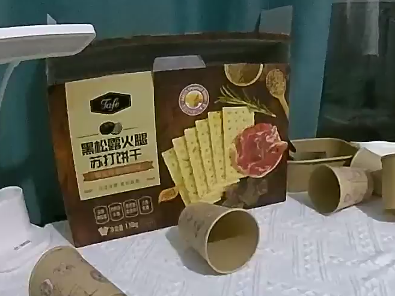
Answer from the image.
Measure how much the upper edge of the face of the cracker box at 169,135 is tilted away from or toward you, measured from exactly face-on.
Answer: 12 deg toward me
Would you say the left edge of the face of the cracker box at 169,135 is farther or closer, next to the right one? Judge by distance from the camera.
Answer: closer
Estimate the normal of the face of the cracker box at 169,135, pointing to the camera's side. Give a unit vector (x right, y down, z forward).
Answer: x=0.29, y=0.24, z=-0.93
